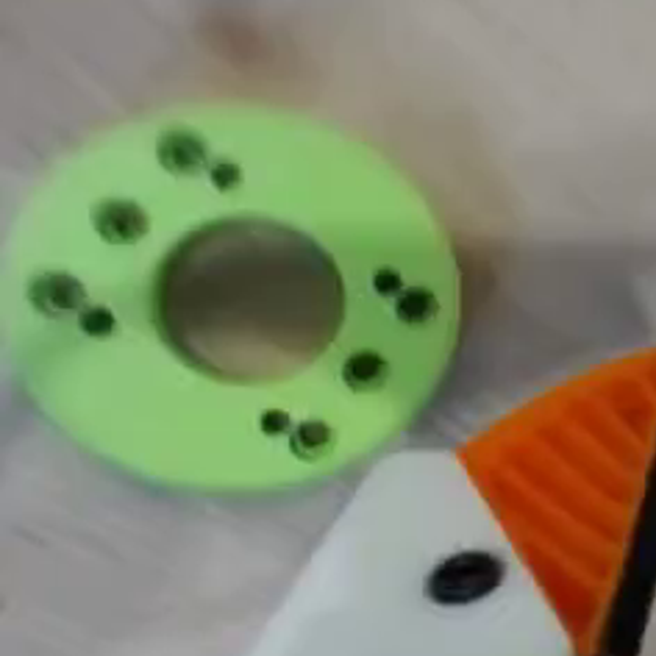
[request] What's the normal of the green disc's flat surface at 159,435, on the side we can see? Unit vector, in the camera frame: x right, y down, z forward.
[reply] x=-0.01, y=0.08, z=-1.00
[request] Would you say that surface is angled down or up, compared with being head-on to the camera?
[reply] down
